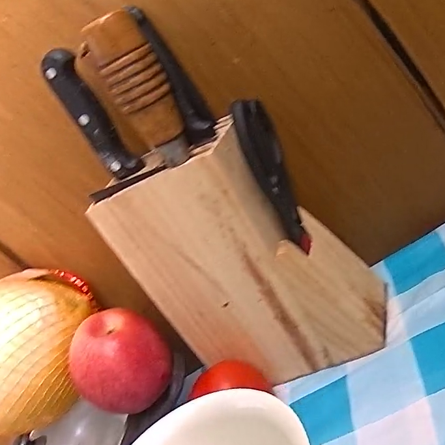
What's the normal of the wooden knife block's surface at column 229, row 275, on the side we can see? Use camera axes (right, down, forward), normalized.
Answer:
(-0.26, 0.55, -0.80)
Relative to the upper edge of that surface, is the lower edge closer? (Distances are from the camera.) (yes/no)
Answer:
No.
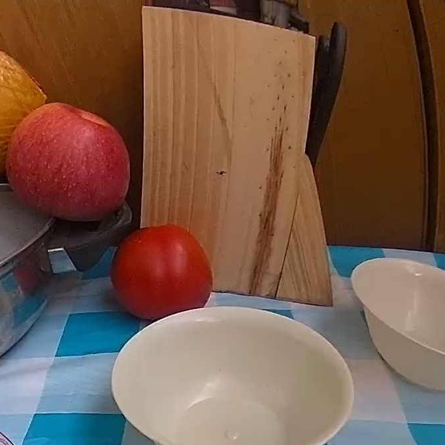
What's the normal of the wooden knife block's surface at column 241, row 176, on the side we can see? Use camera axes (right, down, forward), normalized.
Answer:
(-0.12, 0.34, -0.93)
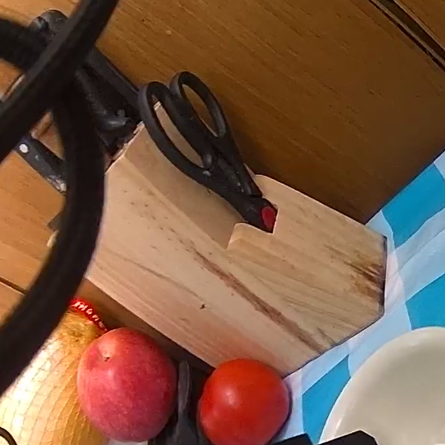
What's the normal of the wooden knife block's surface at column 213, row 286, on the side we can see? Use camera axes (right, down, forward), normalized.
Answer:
(-0.25, 0.66, -0.70)
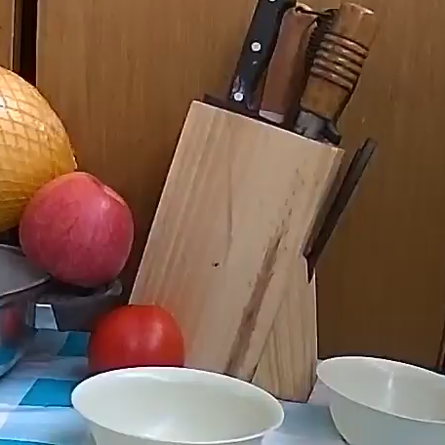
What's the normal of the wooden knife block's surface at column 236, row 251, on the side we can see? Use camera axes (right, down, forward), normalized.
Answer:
(-0.23, 0.08, -0.97)
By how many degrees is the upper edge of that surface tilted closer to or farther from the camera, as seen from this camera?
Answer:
Closer to the camera by 7°.
